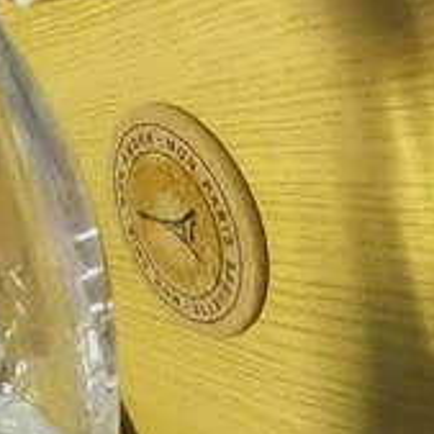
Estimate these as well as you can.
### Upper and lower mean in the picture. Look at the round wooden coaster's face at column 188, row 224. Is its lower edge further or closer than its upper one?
Further.

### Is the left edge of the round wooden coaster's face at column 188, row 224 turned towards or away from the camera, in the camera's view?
Away.

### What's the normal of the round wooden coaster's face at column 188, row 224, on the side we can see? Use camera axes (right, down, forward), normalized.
x=-0.80, y=0.24, z=-0.55

